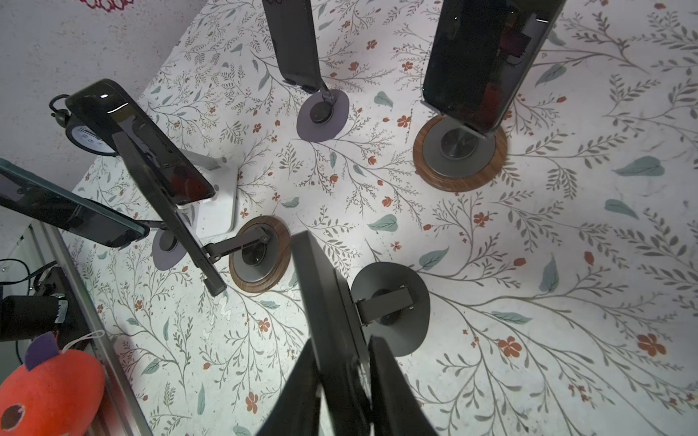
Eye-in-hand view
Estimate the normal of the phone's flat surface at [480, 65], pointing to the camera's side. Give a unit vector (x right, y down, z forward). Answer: x=-0.77, y=0.53, z=-0.36
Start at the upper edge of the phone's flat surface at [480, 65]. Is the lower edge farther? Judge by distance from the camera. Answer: yes
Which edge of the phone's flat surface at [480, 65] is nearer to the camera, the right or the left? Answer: right
